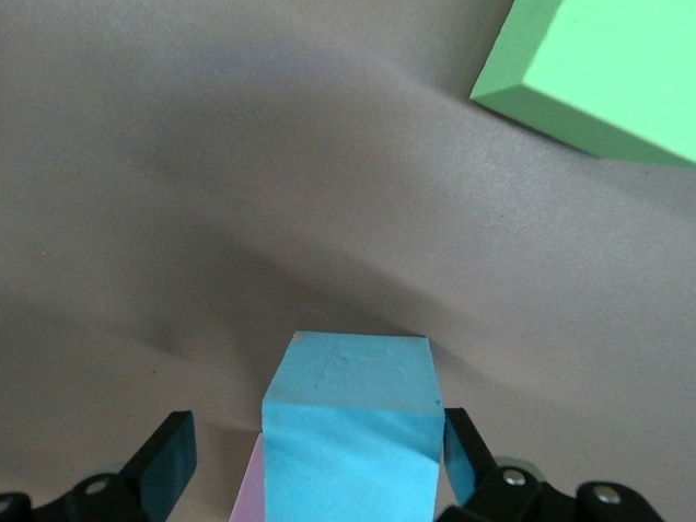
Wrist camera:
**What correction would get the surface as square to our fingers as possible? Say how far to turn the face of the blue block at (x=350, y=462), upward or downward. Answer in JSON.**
{"turn": "up", "degrees": 8}

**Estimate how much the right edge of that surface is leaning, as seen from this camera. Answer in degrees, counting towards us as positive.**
4

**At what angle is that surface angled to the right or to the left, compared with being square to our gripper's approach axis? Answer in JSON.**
{"direction": "left", "degrees": 4}

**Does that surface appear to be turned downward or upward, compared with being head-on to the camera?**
Down

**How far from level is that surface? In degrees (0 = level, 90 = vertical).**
3°

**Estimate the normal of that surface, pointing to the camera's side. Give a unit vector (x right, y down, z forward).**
x=-0.06, y=0.24, z=-0.97

